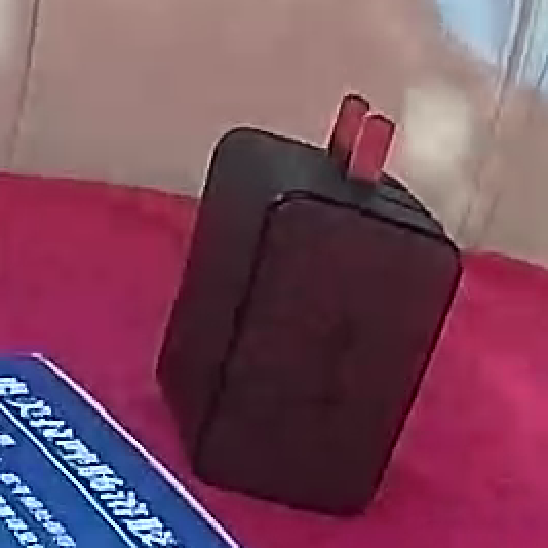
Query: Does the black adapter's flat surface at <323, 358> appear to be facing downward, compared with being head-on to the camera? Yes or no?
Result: yes
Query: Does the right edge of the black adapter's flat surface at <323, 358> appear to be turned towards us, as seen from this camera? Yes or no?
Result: no
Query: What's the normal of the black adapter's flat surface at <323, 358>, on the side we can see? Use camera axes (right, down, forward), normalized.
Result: [0.26, 0.39, -0.88]
